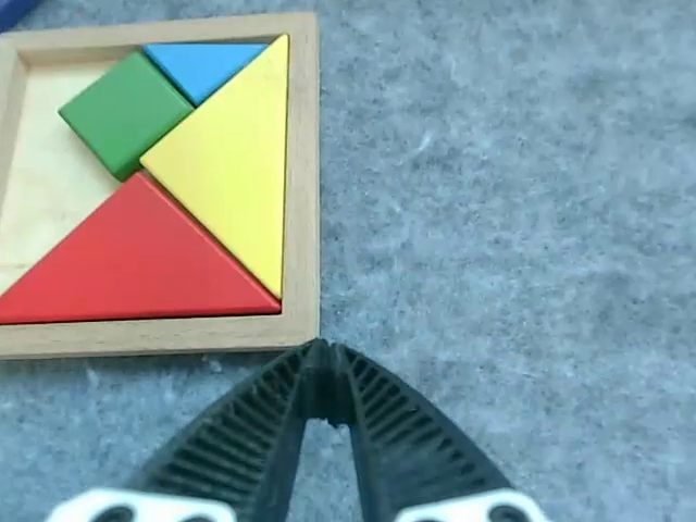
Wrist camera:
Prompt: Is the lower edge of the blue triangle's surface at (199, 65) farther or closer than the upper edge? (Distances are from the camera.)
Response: closer

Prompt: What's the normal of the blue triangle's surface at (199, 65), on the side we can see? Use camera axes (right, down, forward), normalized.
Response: x=-0.07, y=-0.34, z=-0.94

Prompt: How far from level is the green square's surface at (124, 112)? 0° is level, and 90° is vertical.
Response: 0 deg

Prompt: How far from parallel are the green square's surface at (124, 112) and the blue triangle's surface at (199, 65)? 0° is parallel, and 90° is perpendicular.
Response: 3 deg

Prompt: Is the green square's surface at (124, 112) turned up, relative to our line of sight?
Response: yep

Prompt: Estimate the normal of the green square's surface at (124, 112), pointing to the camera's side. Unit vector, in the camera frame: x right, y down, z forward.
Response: x=-0.08, y=-0.29, z=-0.95

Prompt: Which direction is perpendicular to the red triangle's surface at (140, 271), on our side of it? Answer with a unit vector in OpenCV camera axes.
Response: x=-0.08, y=-0.28, z=-0.96

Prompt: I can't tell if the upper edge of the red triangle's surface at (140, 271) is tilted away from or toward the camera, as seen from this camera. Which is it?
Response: away

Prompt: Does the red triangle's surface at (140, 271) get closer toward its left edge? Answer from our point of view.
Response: nope

